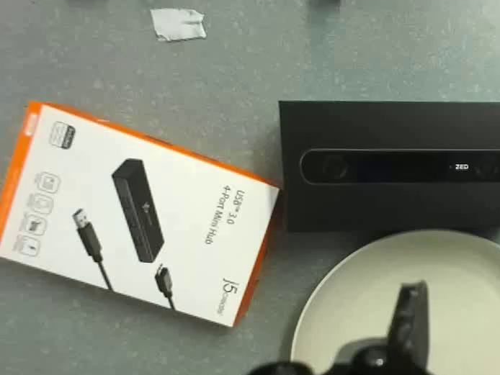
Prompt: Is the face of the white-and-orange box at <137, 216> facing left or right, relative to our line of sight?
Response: Left

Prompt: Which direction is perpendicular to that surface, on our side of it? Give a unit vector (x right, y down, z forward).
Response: x=-0.23, y=-0.01, z=-0.97

